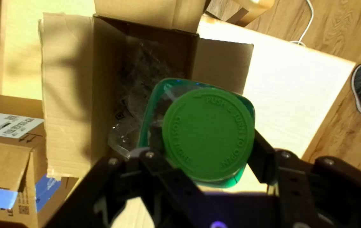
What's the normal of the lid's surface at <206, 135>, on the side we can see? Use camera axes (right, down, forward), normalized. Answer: x=0.11, y=-0.09, z=-0.99
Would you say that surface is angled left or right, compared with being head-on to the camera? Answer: right
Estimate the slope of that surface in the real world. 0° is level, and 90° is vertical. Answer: 26°
